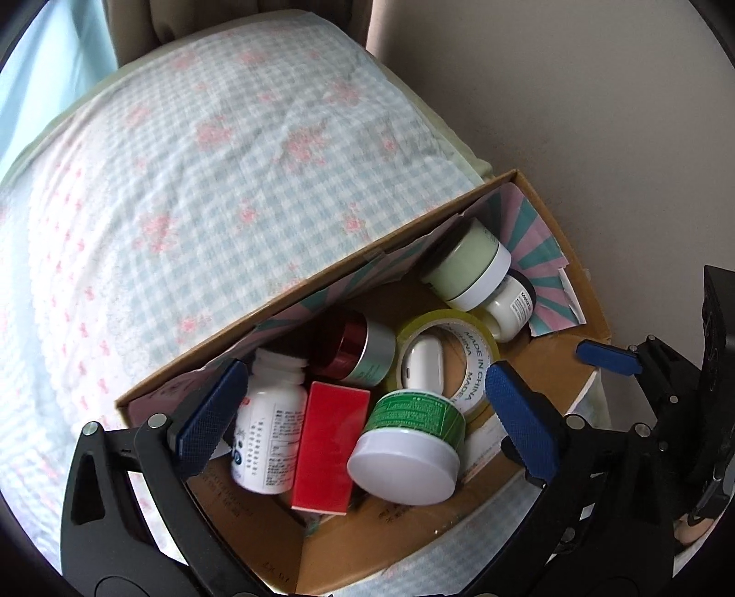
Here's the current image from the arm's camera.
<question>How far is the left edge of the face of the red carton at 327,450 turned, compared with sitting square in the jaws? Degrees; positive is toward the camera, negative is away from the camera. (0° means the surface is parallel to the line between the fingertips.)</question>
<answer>11</answer>
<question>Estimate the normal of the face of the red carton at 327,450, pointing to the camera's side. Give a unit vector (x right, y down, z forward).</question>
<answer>(0.21, -0.19, -0.96)</answer>
